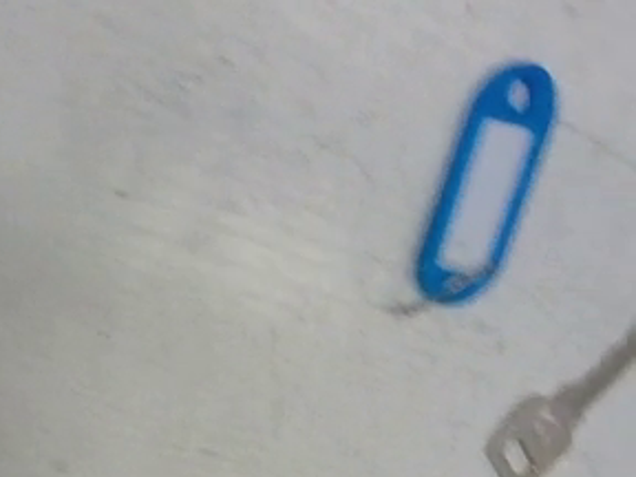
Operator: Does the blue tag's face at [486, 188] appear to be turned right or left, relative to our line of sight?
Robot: Right
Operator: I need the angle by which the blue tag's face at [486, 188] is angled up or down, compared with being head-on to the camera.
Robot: 10 degrees down
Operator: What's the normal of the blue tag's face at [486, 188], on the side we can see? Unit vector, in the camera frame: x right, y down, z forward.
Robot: x=0.62, y=0.13, z=-0.77
